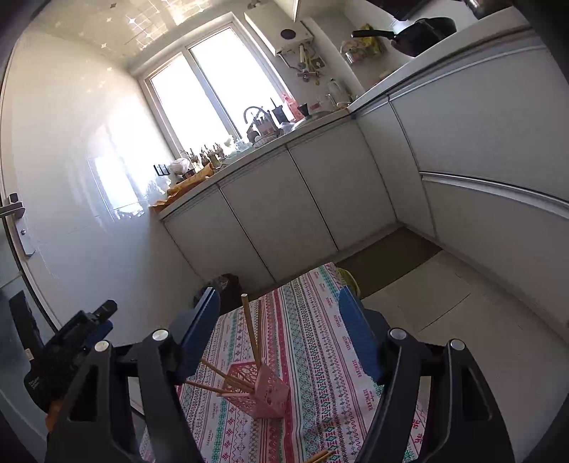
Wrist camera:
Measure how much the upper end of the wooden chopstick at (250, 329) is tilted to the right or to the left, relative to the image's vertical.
12° to the left.
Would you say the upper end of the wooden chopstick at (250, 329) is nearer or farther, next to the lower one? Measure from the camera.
Nearer.
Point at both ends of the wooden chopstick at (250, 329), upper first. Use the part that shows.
(243, 293) and (258, 365)
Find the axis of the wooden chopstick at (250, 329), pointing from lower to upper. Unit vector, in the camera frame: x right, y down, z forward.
x=-0.08, y=-0.97, z=-0.22
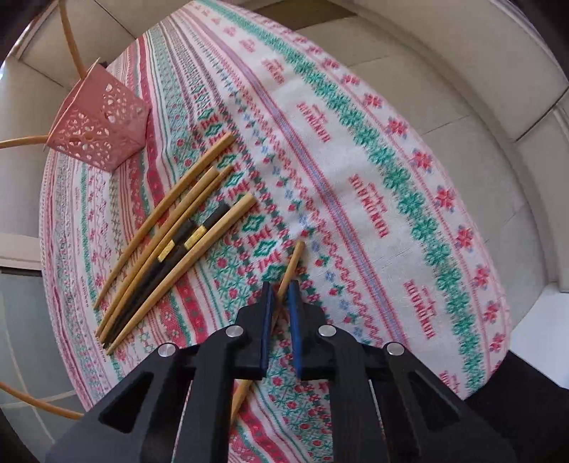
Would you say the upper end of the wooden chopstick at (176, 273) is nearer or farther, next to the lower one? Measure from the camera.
Nearer.
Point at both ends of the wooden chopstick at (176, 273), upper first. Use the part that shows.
(253, 196) and (108, 354)
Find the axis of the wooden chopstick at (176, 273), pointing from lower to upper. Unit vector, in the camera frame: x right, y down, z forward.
x=0.74, y=-0.66, z=-0.08
